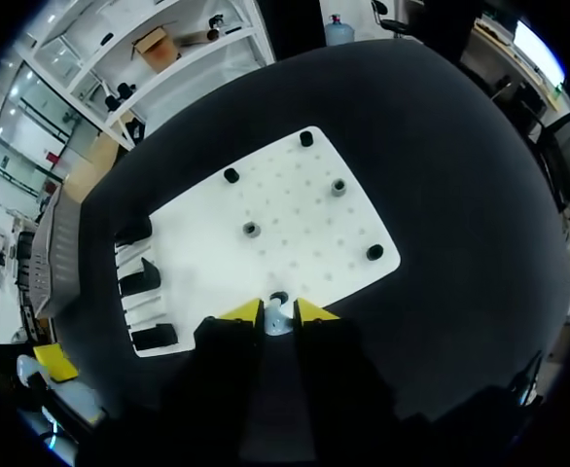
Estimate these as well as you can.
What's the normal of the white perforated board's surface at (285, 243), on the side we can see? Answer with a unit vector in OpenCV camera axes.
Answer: (-0.19, -0.25, -0.95)
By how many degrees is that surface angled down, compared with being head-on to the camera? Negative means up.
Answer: -12
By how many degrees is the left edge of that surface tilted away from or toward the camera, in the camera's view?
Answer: 11 degrees away from the camera
